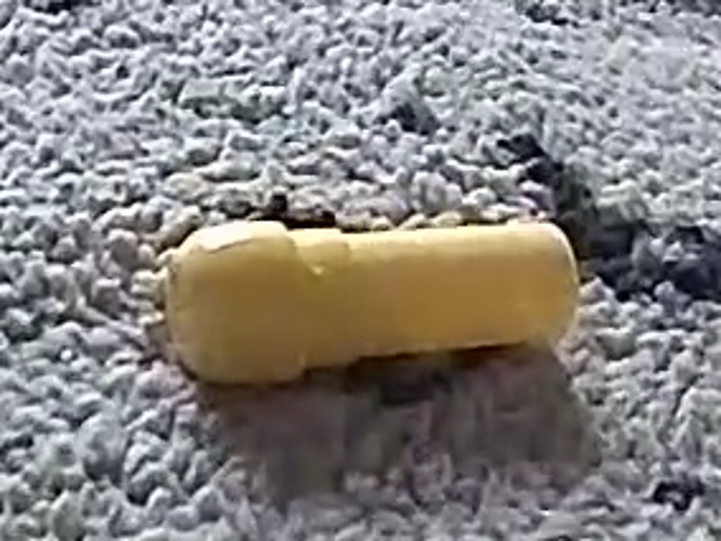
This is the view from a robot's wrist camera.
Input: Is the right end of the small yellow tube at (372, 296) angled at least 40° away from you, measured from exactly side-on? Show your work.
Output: Ends: right (578, 277); left (165, 317)
Axis, left to right (right, down, forward): [0.92, -0.10, 0.39]
Result: no
